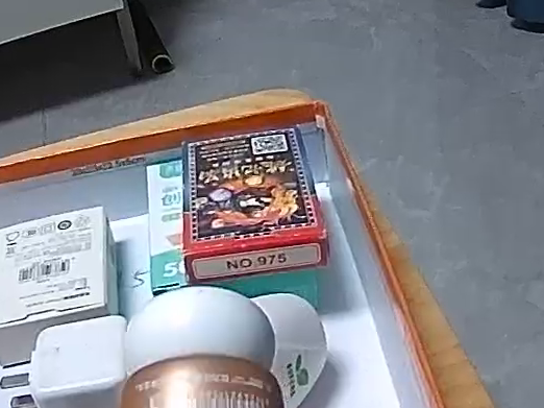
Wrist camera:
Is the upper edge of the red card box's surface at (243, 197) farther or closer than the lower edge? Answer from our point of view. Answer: farther
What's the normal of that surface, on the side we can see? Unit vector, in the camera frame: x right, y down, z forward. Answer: x=-0.10, y=-0.81, z=-0.58
